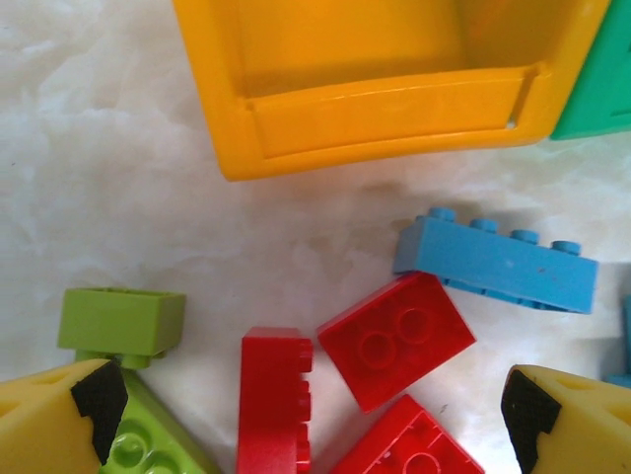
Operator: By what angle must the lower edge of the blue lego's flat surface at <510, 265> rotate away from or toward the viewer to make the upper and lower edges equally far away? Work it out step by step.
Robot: Normal (right, down, forward): x=0.06, y=-0.11, z=-0.99
Result: Turn it 3° away from the viewer
